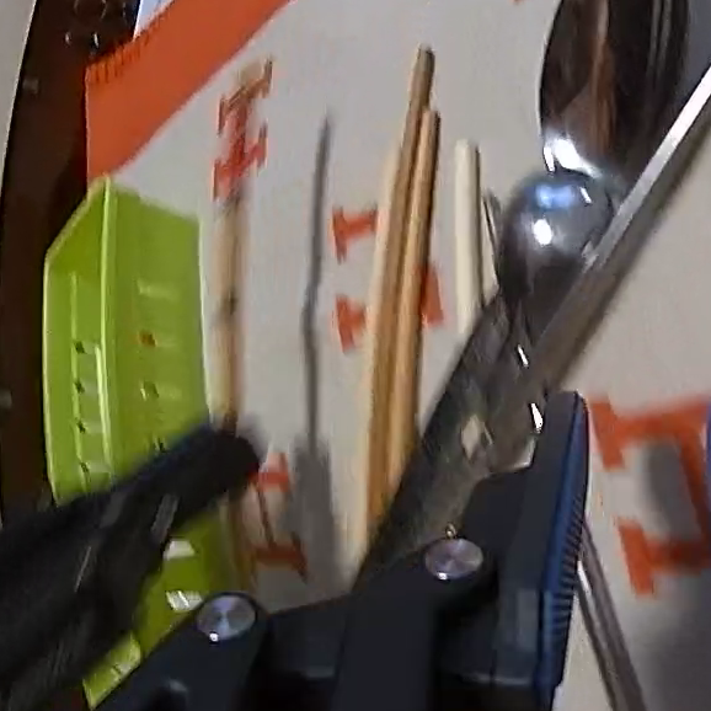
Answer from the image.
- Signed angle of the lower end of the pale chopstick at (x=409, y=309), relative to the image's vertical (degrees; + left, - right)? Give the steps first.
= Ends: lower (x=398, y=507); upper (x=431, y=110)
Result: 5
